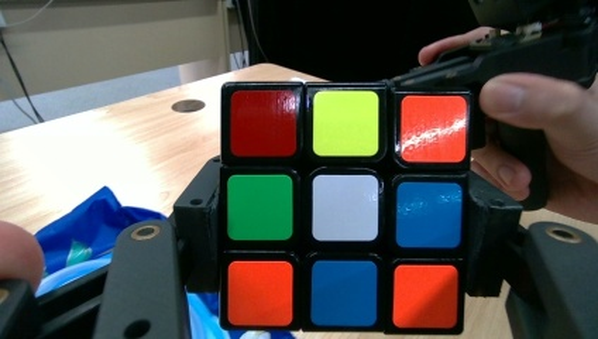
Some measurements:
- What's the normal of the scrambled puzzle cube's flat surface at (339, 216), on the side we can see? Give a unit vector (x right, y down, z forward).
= [-0.02, -0.01, -1.00]
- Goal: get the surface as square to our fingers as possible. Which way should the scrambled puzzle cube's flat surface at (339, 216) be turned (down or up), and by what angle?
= turn it 18° down
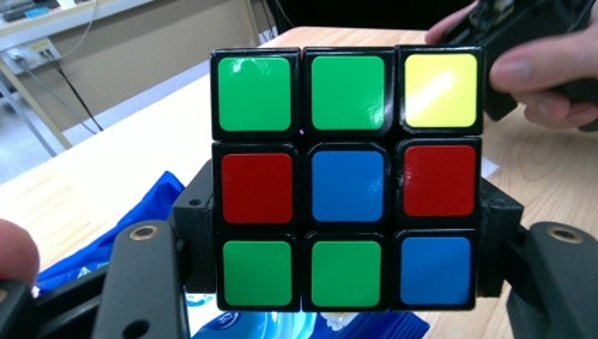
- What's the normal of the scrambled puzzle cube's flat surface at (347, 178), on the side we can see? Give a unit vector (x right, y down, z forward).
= [-0.03, 0.10, -0.99]
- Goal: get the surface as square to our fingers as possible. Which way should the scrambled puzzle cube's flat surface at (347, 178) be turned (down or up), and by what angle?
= turn it 12° down
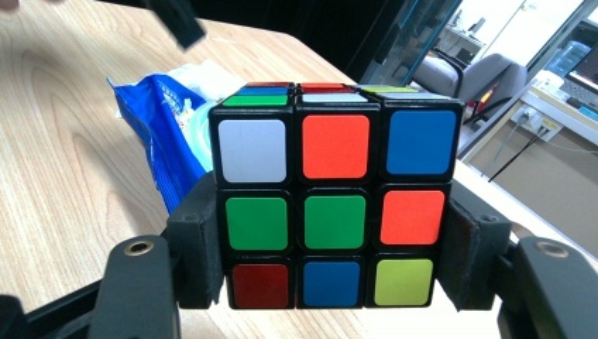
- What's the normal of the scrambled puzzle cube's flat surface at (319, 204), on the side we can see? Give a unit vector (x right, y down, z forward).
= [0.01, 0.29, -0.96]
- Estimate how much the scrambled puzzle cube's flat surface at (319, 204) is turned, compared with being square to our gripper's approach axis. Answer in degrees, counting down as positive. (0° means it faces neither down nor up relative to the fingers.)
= -1
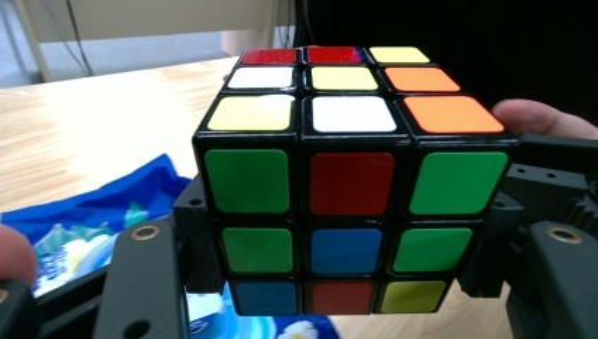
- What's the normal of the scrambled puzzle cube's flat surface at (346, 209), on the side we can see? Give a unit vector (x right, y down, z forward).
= [-0.05, 0.53, -0.85]
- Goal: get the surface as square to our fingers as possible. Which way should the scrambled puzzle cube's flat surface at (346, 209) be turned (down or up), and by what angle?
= turn it 15° up
